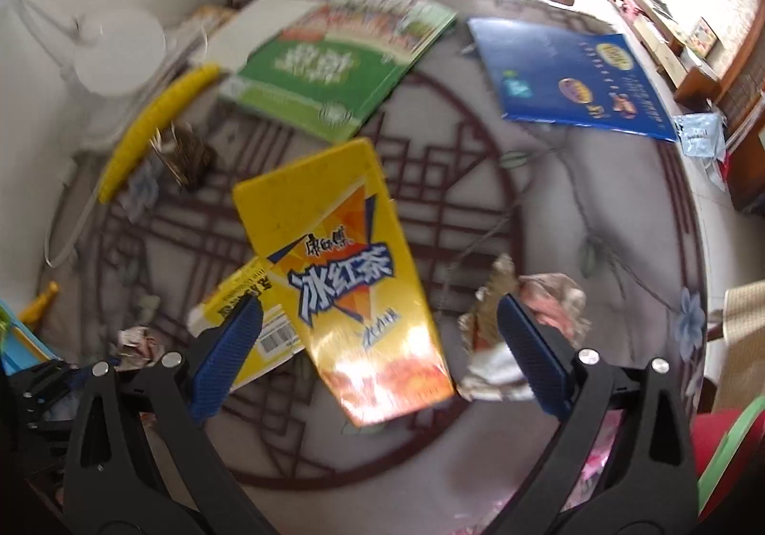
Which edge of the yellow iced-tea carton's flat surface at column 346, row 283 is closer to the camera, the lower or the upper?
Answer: upper
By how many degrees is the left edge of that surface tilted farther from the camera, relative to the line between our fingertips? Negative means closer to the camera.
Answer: -7
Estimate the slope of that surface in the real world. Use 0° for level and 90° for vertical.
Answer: 37°
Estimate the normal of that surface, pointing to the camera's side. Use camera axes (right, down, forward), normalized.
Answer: x=0.14, y=0.35, z=-0.93
